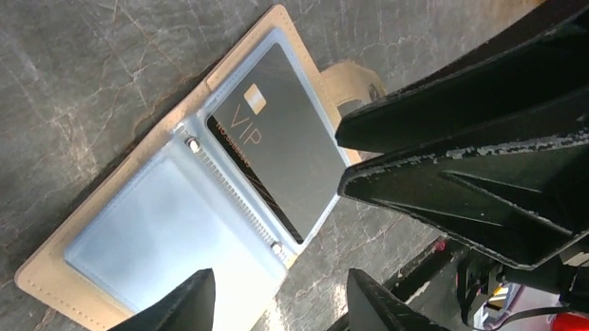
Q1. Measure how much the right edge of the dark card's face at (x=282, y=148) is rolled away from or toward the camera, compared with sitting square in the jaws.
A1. away by 44°

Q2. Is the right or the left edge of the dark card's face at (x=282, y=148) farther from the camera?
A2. right

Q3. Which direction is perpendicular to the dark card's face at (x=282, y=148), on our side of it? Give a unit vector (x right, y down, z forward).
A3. [0.71, 0.06, -0.70]

